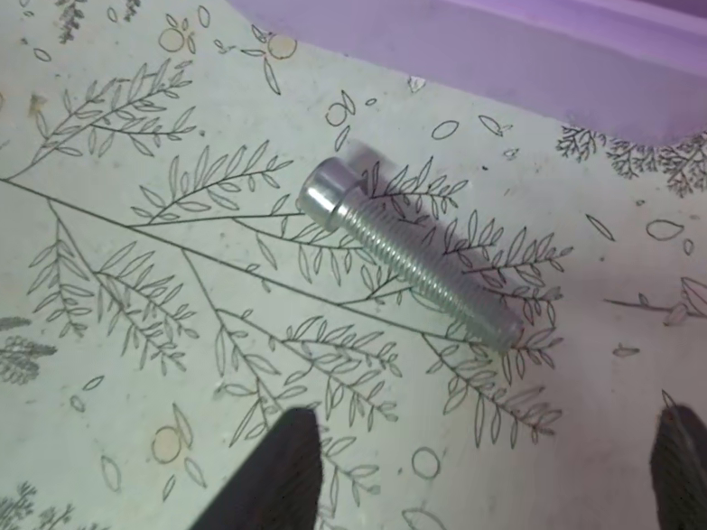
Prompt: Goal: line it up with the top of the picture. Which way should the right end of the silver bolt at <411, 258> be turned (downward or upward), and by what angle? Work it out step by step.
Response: Ends: right <516, 341>; left <308, 175>
Result: Turn it up by 39°

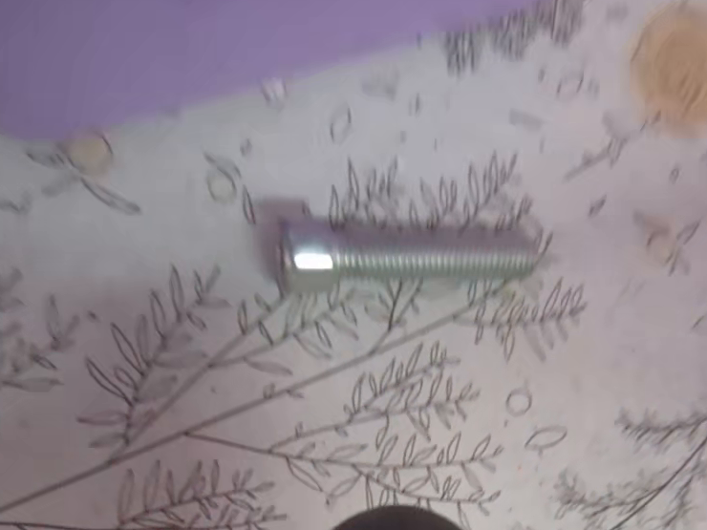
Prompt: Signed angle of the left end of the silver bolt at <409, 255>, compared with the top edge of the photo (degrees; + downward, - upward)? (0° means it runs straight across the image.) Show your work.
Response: Ends: left <279, 255>; right <539, 255>
Result: 0

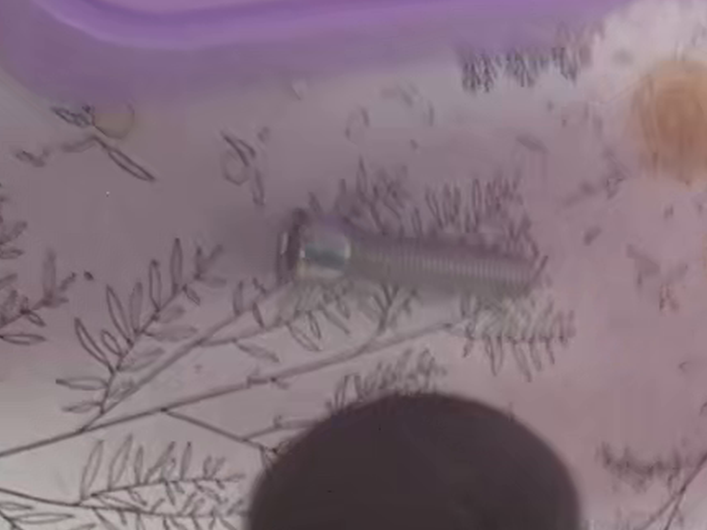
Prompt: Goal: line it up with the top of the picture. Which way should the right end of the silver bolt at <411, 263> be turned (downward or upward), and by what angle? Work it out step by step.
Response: Ends: right <539, 282>; left <281, 243>
Result: Turn it up by 9°

